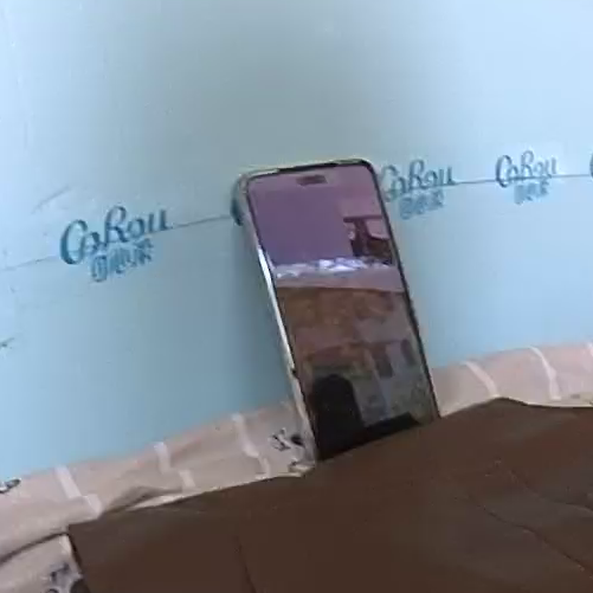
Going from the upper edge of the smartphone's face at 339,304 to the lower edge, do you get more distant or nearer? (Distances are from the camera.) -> Nearer
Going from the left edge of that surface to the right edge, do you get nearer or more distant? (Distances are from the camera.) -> More distant
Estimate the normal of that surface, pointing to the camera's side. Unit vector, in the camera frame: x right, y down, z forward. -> (0.36, -0.23, -0.90)
